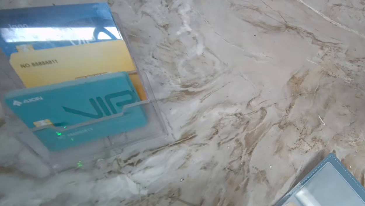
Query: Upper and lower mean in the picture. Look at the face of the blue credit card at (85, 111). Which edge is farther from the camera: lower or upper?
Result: Lower.
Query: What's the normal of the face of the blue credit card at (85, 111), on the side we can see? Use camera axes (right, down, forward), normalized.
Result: [0.16, 0.32, -0.93]
